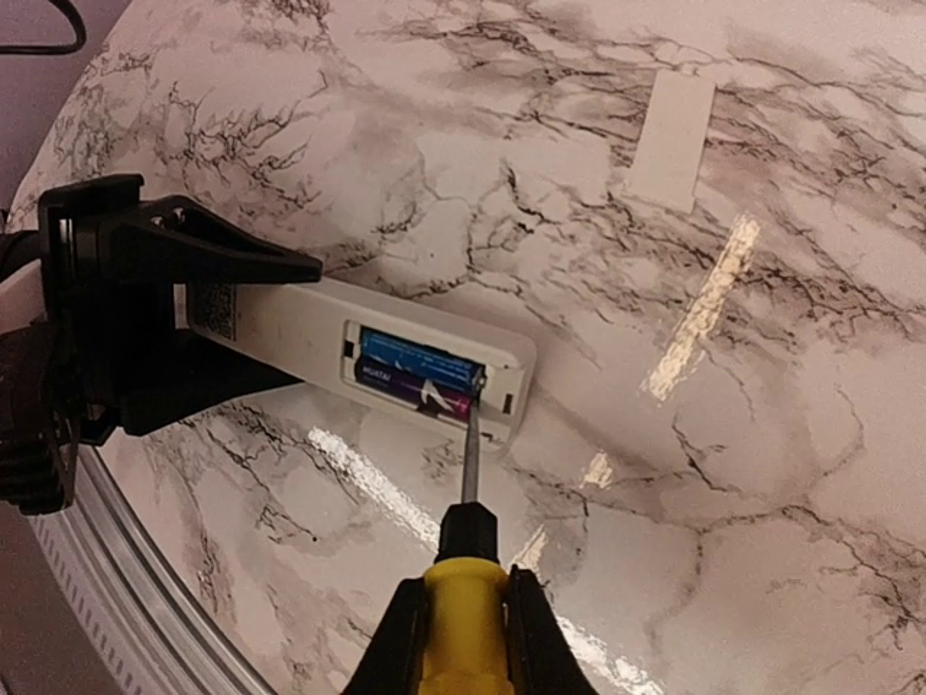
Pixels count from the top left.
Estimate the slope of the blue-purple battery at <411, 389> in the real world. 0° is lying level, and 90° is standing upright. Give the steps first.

Ends: right <469, 411>; left <353, 367>
Axis, left to right (right, down, forward): [0.91, 0.30, -0.28]
Up: [-0.33, -0.15, -0.93]
Result: 5°

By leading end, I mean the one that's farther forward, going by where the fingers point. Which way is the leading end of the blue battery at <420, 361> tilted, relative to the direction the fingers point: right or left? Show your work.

Ends: left <357, 339>; right <482, 382>
Axis, right to left (right, down, forward): [-0.91, -0.29, 0.29]
Fingers: [-0.02, -0.45, 0.89]
Result: left

